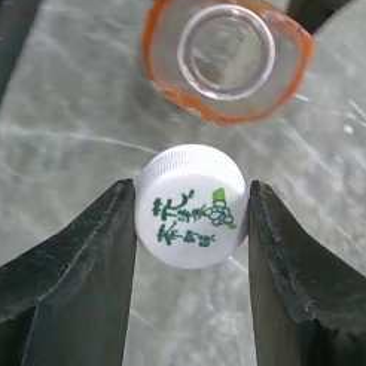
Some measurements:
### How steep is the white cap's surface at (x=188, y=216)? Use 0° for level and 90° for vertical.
25°.

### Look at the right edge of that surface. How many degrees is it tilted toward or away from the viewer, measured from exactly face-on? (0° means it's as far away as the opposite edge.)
3° away.

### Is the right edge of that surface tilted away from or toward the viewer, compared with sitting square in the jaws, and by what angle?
6° away.

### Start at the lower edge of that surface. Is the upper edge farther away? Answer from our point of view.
No.

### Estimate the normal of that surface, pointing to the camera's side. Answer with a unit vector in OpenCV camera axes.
(0.04, 0.45, -0.89)

